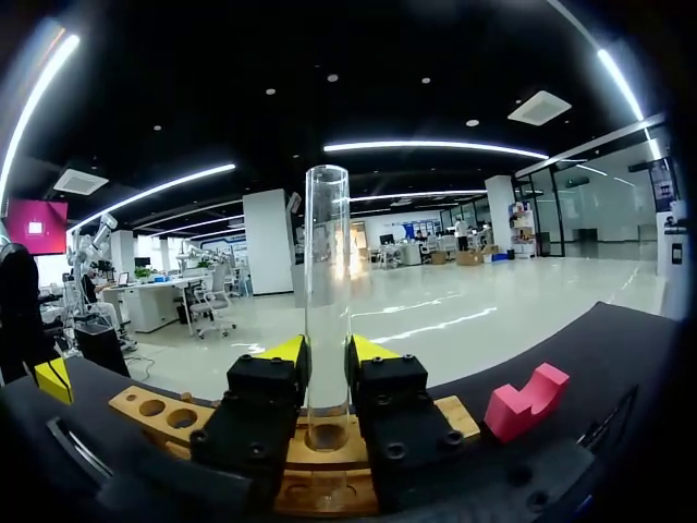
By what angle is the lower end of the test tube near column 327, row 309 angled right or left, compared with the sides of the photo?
0 degrees.

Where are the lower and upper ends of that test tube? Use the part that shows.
column 329, row 450 and column 327, row 166

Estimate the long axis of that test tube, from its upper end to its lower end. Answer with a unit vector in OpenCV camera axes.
x=0.01, y=1.00, z=-0.03

